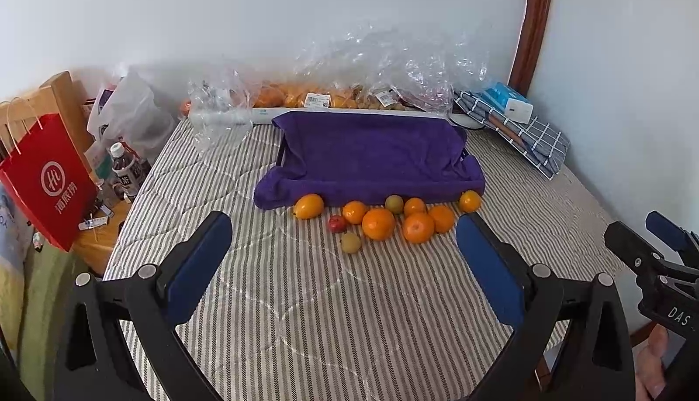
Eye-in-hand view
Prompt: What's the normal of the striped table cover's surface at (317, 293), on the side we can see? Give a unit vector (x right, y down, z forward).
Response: [0.08, -0.69, -0.72]

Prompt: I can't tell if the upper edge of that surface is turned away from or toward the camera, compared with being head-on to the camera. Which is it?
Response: Away.

